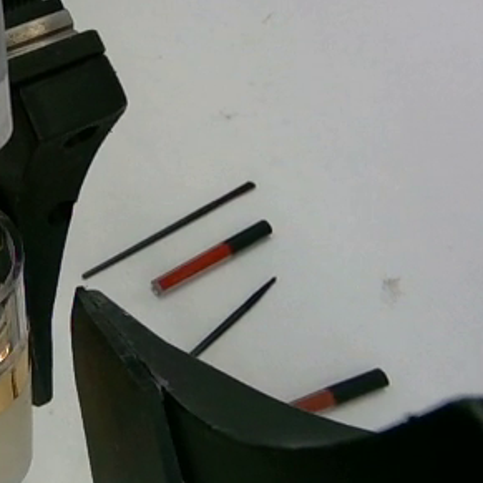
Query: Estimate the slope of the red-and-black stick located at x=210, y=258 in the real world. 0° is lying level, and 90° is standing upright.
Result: 2°
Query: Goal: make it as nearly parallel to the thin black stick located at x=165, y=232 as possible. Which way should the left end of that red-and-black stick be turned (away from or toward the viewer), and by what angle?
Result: turn it toward the viewer by 2°
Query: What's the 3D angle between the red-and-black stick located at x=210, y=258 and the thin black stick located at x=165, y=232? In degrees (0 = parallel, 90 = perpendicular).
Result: 2°
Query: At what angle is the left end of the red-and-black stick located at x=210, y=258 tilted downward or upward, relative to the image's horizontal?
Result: down by 29°
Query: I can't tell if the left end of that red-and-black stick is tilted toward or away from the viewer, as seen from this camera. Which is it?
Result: toward
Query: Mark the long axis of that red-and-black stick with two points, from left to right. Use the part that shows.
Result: x=153, y=290 and x=270, y=225
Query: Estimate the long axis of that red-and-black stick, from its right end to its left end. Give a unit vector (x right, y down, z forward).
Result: x=-0.79, y=0.48, z=-0.39
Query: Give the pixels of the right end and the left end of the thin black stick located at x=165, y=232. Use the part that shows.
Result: x=253, y=183 and x=82, y=277
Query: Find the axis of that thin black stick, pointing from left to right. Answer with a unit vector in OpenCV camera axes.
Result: x=0.78, y=-0.47, z=0.42
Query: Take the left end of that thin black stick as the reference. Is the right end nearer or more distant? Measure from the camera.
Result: more distant
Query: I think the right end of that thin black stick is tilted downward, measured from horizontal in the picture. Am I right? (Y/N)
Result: N
